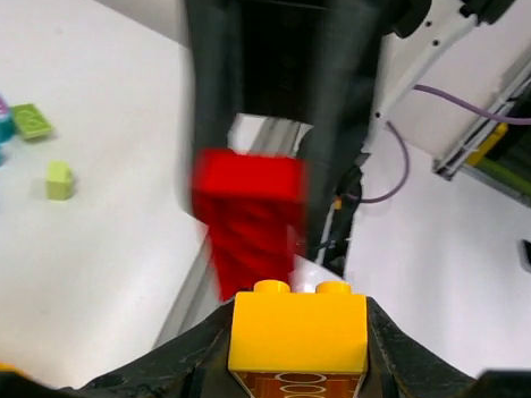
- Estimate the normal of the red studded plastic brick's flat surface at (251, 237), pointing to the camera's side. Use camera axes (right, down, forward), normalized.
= [-0.13, 0.63, -0.77]
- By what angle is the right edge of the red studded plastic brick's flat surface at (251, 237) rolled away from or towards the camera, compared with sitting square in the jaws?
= 2 degrees towards
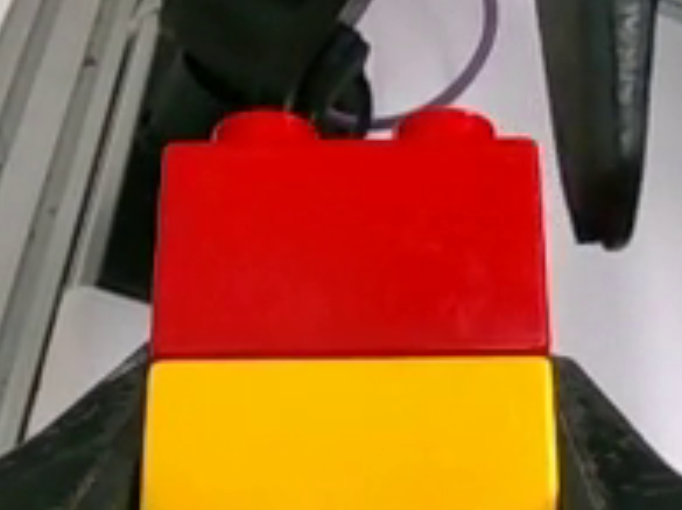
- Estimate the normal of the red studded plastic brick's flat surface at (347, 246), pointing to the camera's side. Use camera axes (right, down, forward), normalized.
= [-0.11, -0.43, -0.89]
